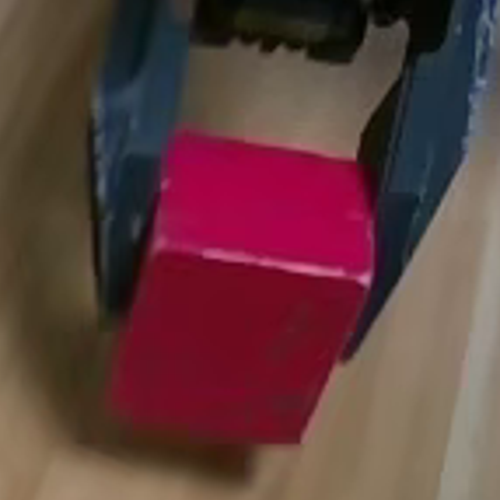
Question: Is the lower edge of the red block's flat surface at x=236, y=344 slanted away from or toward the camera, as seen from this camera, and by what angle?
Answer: 33 degrees away

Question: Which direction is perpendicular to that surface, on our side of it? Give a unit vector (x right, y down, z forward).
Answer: [-0.07, 0.50, -0.86]

